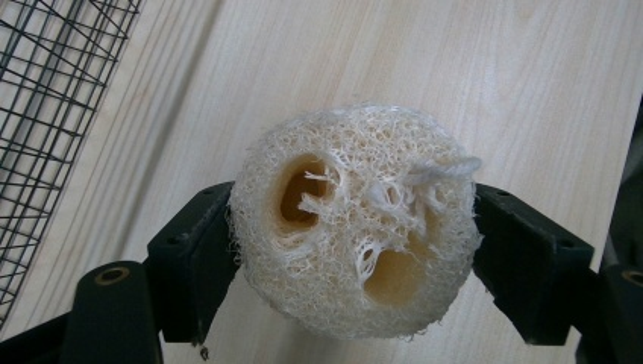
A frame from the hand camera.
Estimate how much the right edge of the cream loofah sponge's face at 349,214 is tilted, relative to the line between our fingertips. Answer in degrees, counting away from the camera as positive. -8
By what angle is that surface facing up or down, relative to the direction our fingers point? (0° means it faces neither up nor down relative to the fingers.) Up by 14°.
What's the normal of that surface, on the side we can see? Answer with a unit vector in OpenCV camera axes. (-0.14, 0.06, -0.99)
